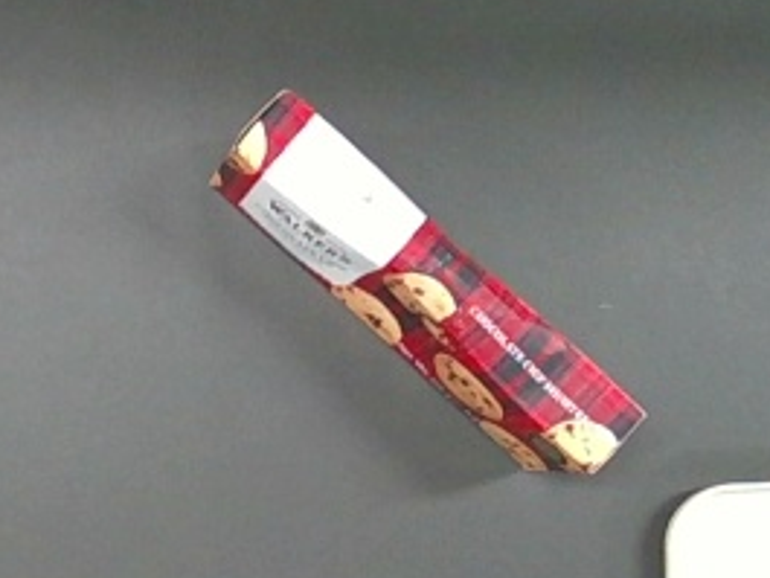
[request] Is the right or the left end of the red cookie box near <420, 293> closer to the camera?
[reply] the left end
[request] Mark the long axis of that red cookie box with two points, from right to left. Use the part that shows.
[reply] <603, 465> and <246, 130>
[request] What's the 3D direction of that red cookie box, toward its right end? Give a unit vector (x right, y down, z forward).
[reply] (0.72, 0.69, 0.11)
